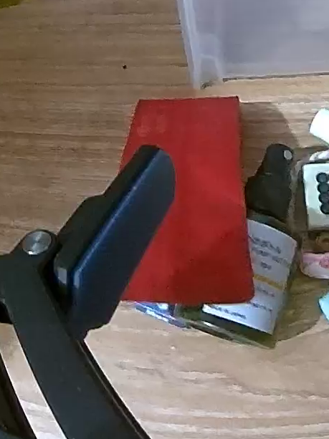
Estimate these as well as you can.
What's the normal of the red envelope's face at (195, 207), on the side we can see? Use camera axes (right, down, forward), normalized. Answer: x=-0.20, y=-0.60, z=-0.78
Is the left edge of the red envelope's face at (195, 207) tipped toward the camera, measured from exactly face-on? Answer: no
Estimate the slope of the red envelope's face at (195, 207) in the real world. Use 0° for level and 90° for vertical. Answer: 14°
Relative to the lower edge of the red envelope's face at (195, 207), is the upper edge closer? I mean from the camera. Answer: no
